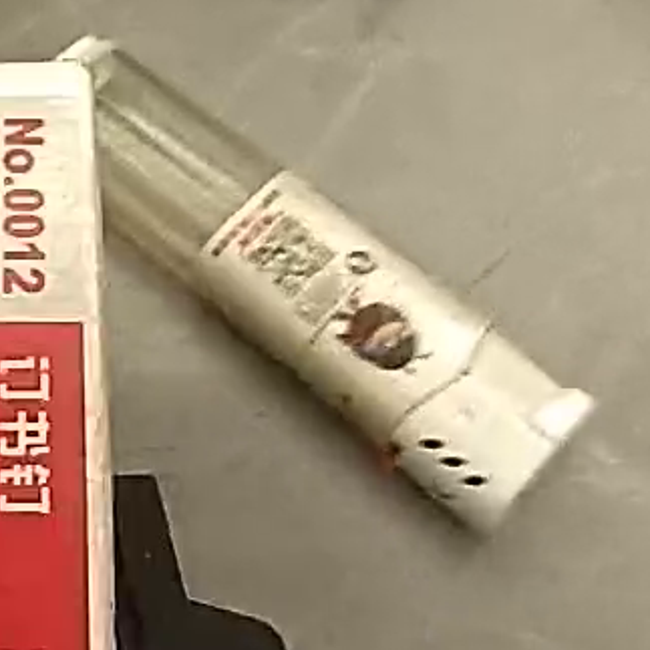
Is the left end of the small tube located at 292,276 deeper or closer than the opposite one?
Deeper.
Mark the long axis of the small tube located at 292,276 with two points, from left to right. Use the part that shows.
48,71 and 531,485
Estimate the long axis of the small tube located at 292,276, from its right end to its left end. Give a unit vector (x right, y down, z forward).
x=-0.72, y=-0.62, z=0.32
